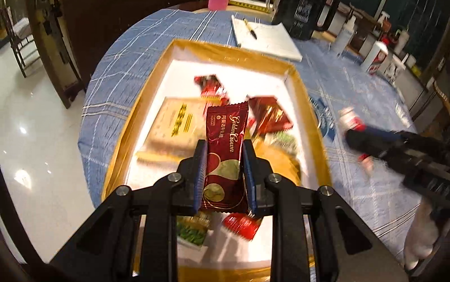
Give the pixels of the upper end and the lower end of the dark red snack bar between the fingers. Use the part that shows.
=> column 224, row 102 and column 225, row 213
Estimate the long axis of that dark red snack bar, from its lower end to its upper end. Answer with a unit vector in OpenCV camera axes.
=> [-0.01, -0.92, 0.40]
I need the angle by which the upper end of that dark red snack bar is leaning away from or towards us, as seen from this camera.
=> Away by 20 degrees.
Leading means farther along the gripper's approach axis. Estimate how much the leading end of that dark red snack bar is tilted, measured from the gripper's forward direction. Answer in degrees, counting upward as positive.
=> 38
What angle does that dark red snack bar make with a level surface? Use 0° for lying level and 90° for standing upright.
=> 6 degrees.
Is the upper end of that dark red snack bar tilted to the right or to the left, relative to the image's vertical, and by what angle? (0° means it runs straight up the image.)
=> Left by 1 degree.
